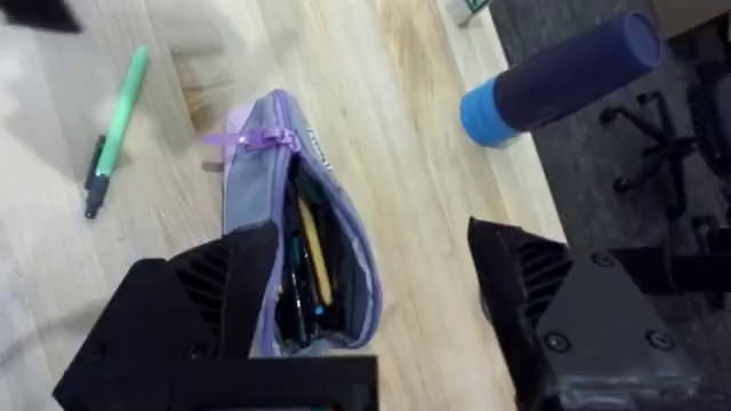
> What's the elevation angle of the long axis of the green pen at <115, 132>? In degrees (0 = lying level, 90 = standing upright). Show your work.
Ends: upper <145, 48>; lower <84, 217>
Axis, lower to upper (right, down, forward): (0.15, -0.95, 0.27)
Up: (0.44, -0.17, -0.88)
Result: 1°
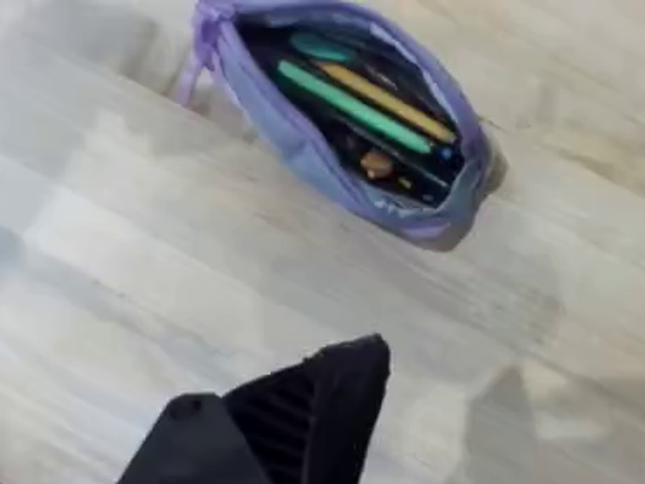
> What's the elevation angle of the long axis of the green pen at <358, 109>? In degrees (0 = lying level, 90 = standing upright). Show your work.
Ends: right <431, 151>; left <278, 64>
Axis, left to right (right, down, forward): (0.82, 0.48, -0.32)
Up: (-0.33, -0.22, -0.92)
Result: 5°
